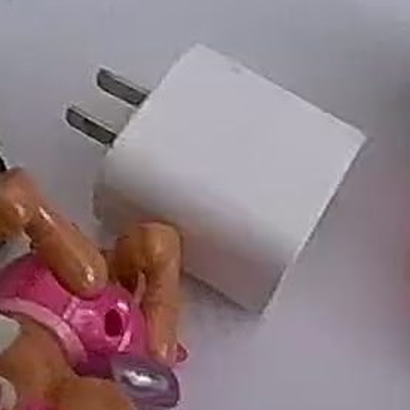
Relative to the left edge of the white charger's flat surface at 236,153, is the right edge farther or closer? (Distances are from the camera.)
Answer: farther
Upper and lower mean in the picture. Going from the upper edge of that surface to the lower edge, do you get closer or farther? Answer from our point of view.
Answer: closer
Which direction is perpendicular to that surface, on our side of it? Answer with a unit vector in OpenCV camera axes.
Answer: (0.17, -0.48, -0.86)
